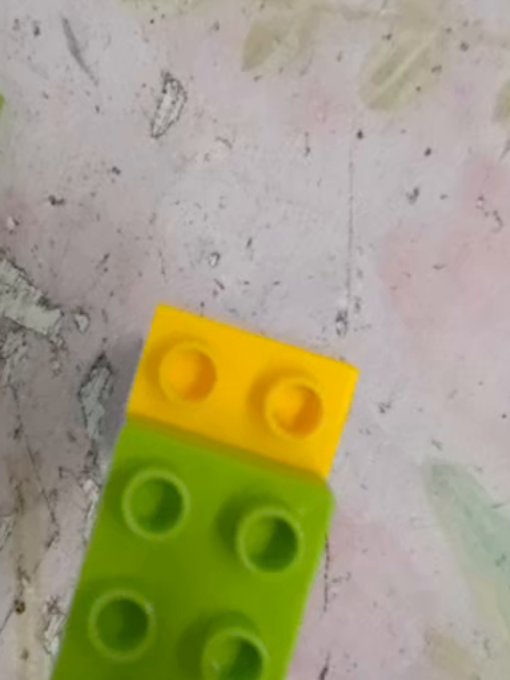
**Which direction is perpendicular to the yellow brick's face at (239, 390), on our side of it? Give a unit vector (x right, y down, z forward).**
x=0.12, y=-0.11, z=-0.99

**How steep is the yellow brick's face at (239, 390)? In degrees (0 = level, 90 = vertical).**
12°

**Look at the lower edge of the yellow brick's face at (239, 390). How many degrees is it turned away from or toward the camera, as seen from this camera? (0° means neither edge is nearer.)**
toward by 3°

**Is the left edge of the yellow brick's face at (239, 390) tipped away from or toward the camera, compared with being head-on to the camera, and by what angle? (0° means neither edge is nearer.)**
toward by 6°

